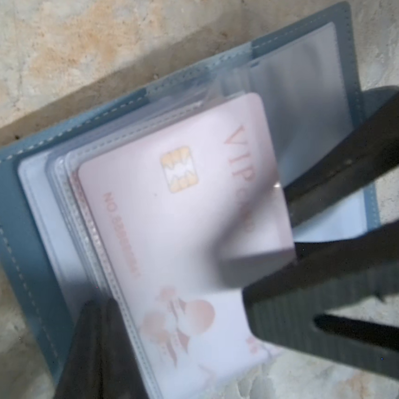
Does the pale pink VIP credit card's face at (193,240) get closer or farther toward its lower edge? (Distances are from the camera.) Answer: Farther
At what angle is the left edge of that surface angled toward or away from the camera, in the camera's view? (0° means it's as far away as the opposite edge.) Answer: 25 deg toward the camera
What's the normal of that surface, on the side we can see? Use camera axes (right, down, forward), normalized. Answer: [0.40, 0.35, -0.84]
